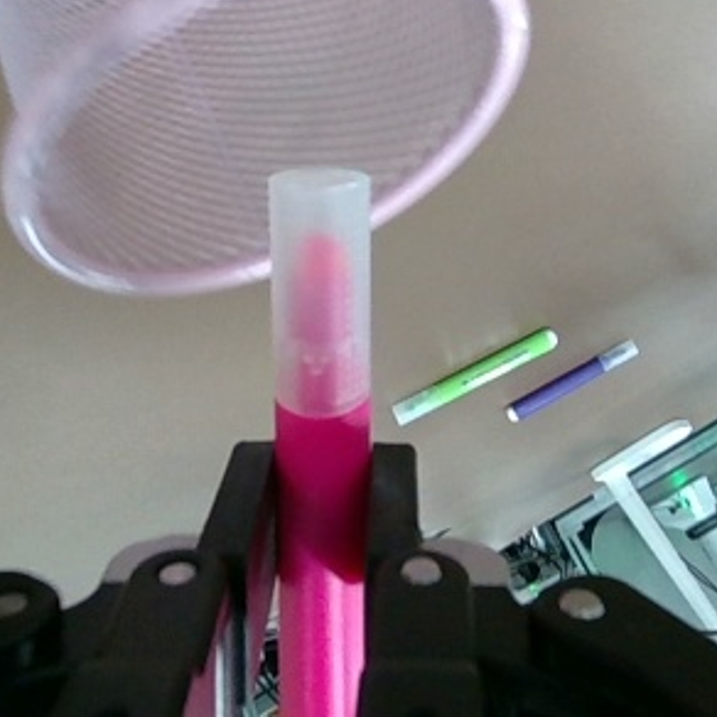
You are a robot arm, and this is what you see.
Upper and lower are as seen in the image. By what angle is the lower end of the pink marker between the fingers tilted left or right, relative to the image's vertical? 0 degrees.
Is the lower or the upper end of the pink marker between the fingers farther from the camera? The lower end.
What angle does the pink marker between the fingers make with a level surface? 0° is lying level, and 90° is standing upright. 43 degrees.
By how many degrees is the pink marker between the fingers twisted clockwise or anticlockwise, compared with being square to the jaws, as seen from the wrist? 2 degrees clockwise.
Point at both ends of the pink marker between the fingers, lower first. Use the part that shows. (324, 716) and (323, 170)
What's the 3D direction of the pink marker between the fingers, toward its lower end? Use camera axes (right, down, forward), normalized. [0.00, 0.93, 0.37]
